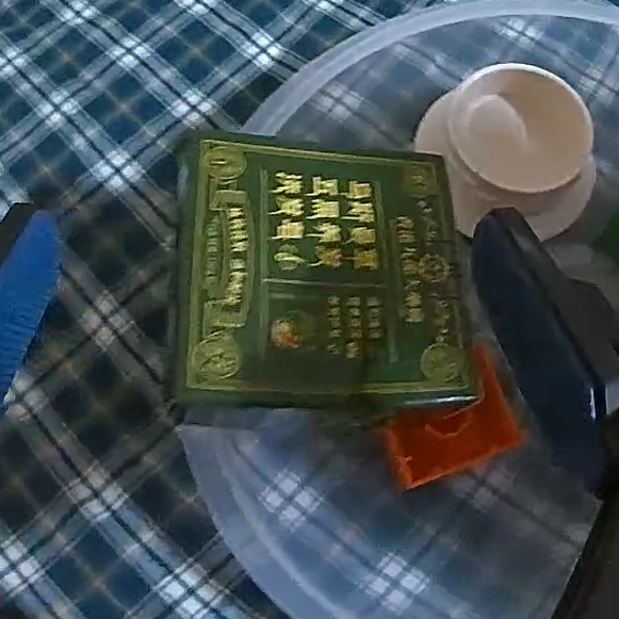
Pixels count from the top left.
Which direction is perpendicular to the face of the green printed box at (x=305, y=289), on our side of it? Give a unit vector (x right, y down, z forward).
[0.26, -0.32, -0.91]
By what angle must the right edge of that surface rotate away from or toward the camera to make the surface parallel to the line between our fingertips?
turn it toward the camera by 11°
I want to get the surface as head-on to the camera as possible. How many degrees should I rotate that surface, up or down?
turn it down by 21°
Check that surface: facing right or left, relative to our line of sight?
right
